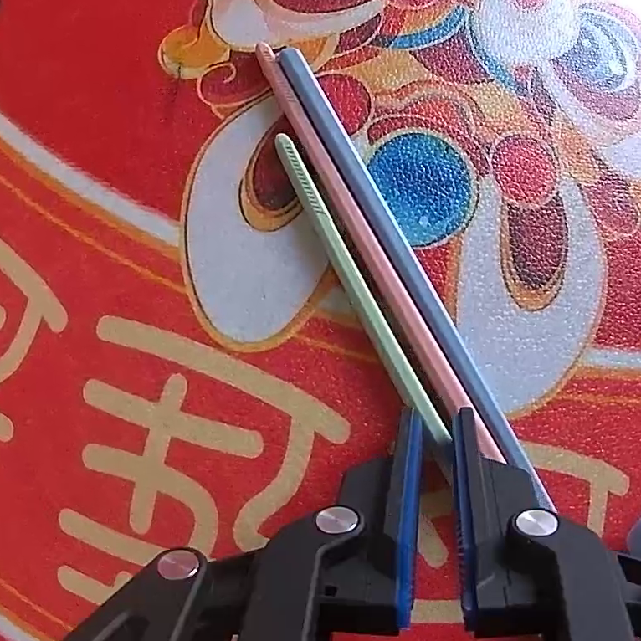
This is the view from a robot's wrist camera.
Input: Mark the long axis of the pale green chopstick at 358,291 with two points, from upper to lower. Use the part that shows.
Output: 278,134 and 443,446
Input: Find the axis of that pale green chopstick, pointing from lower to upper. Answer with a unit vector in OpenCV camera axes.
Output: (-0.44, -0.87, 0.21)
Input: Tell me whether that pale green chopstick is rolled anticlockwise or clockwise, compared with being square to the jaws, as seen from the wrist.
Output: Anticlockwise
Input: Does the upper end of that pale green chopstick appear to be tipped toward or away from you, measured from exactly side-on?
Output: Away
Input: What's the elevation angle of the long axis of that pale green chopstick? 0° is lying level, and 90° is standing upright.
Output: 2 degrees
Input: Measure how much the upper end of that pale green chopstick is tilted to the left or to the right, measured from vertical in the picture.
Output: Left by 28 degrees
